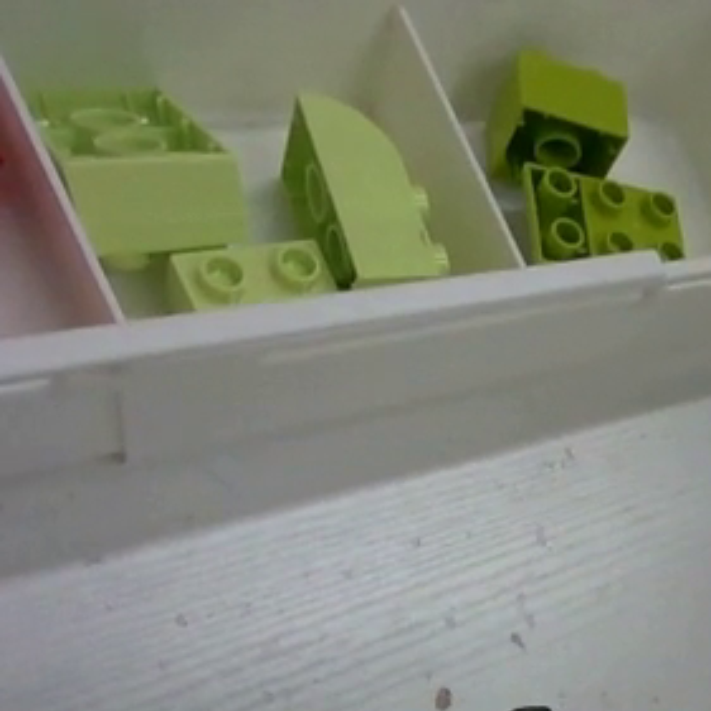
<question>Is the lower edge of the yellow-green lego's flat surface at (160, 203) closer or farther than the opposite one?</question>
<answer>farther</answer>
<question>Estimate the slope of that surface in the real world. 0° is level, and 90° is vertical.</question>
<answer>52°</answer>
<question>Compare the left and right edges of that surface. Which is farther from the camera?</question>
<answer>the right edge</answer>
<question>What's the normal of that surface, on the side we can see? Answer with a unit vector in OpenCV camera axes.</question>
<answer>[0.39, 0.38, -0.84]</answer>
